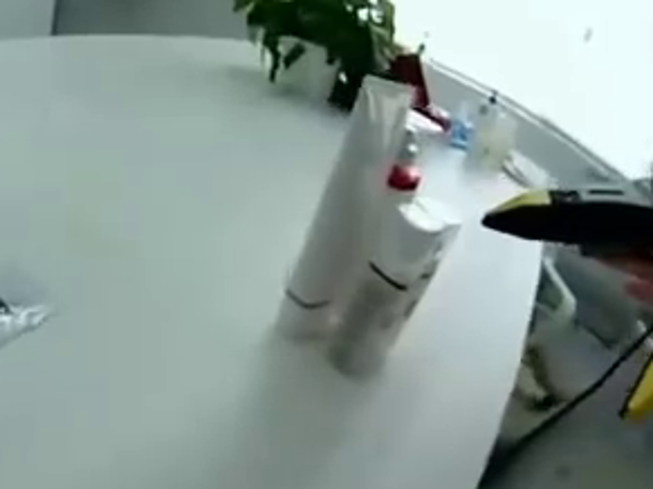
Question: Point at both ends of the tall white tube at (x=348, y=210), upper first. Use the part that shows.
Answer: (x=391, y=80) and (x=297, y=339)

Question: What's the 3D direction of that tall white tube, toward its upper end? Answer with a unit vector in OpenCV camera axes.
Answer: x=0.32, y=-0.84, z=-0.44

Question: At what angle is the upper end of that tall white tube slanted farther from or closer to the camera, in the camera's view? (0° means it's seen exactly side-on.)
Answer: 23° closer to the camera

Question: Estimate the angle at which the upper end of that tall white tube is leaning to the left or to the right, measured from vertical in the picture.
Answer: 20° to the right

